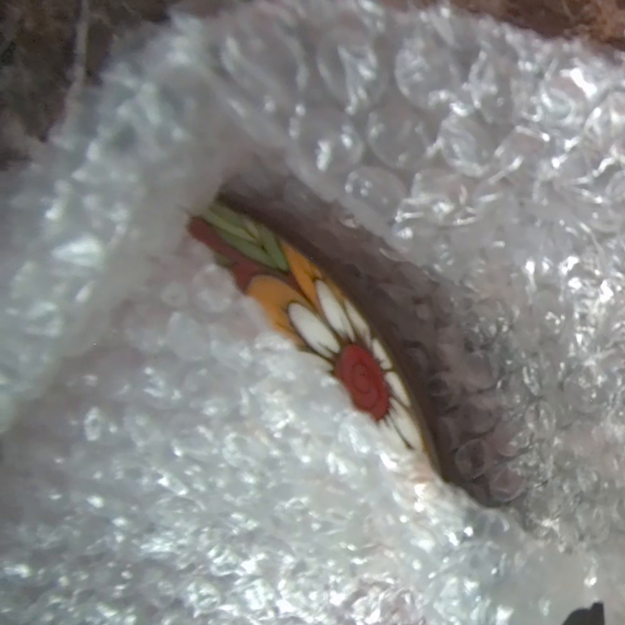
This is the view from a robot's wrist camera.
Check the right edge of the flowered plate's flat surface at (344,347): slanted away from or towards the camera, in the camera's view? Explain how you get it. Normal (right, down, forward): [-0.71, 0.18, -0.68]
Result: Towards.
